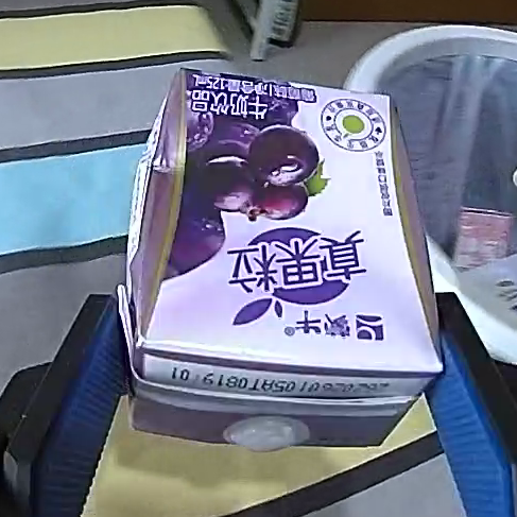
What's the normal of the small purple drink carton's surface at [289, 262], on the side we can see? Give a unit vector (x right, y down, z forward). [0.16, -0.54, -0.83]
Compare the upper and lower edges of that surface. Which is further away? upper
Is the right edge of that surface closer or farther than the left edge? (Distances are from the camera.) farther
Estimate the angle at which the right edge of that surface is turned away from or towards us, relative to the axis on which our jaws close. away by 10°
